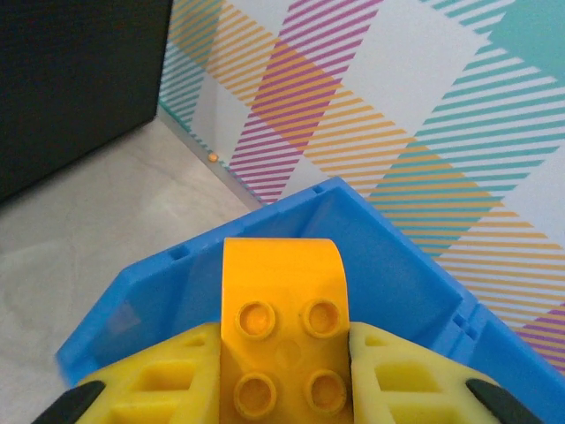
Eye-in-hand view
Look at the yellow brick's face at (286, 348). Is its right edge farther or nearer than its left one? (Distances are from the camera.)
Farther.
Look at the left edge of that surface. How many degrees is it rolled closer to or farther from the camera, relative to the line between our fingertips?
10 degrees closer.
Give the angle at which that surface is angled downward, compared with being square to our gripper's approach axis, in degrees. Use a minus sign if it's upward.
-44
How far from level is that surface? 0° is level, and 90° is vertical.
30 degrees.
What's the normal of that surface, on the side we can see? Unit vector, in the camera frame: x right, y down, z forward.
[0.17, -0.31, -0.94]
